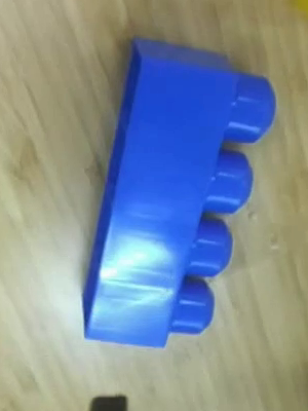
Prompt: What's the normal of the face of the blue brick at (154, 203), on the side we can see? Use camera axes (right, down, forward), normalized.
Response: x=0.09, y=0.40, z=-0.91

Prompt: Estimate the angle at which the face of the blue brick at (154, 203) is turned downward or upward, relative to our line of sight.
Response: 24 degrees down

